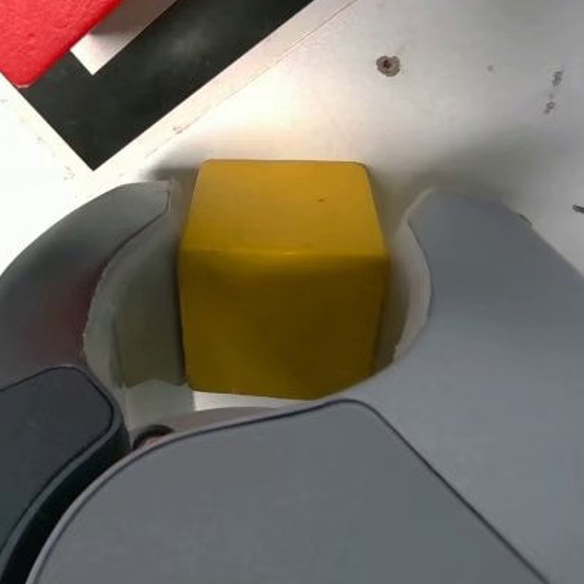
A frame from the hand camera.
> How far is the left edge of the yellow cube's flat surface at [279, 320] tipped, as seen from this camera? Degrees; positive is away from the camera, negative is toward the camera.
3
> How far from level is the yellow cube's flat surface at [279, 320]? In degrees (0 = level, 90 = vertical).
4 degrees
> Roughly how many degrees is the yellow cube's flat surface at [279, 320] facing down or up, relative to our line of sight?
down by 37 degrees
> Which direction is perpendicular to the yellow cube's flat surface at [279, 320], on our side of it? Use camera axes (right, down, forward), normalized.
(-0.01, 0.56, -0.83)
